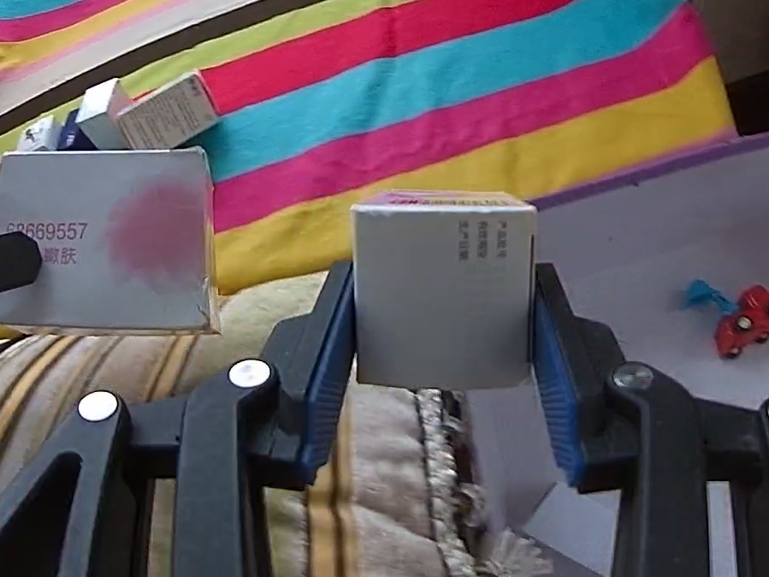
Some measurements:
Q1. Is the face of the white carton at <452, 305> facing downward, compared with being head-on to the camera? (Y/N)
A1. Y

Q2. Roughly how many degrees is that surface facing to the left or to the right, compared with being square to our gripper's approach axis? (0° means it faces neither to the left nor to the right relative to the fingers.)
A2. right by 1°

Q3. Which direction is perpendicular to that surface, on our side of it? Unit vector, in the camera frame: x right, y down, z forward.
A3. (-0.09, 0.27, -0.96)

